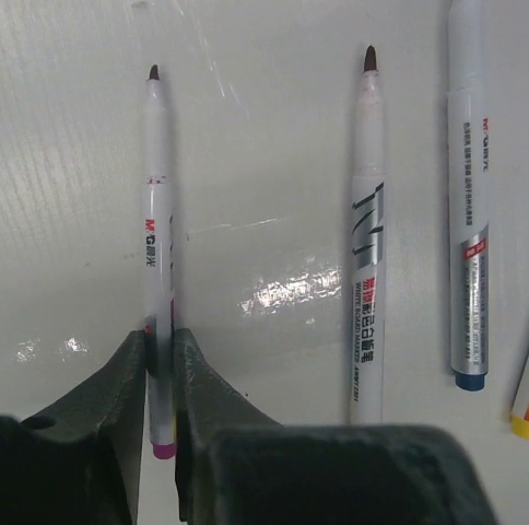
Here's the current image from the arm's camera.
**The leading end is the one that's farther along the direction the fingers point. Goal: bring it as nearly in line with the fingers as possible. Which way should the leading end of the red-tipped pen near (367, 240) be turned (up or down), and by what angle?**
turn it 57° down

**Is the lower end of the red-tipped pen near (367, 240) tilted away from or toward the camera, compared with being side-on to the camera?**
away

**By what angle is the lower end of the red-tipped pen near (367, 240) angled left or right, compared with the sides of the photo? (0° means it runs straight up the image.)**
0°

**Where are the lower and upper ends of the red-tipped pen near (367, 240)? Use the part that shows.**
(366, 425) and (367, 47)

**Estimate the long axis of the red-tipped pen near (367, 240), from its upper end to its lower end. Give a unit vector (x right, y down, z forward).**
x=0.05, y=0.97, z=0.25

